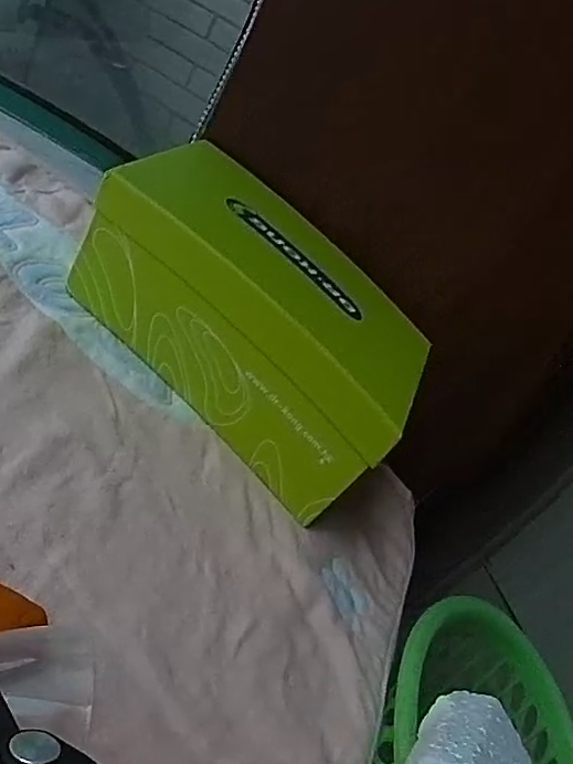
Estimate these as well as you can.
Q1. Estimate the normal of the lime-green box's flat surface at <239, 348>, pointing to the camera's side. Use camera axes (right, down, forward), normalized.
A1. x=-0.33, y=0.36, z=-0.87

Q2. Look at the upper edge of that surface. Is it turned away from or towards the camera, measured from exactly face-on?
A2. Towards the camera.

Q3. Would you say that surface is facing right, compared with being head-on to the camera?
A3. No.

